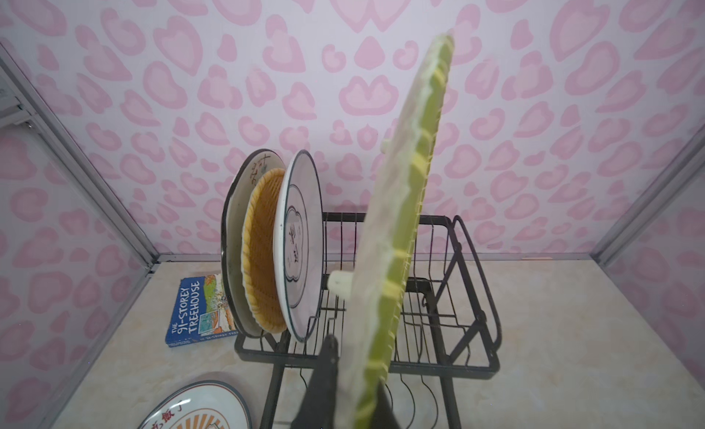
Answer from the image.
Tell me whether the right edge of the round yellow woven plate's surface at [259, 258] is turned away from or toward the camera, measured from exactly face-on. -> Away from the camera.
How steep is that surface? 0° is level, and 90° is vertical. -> 83°.
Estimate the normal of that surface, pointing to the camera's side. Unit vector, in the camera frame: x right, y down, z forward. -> [0.99, -0.05, -0.16]
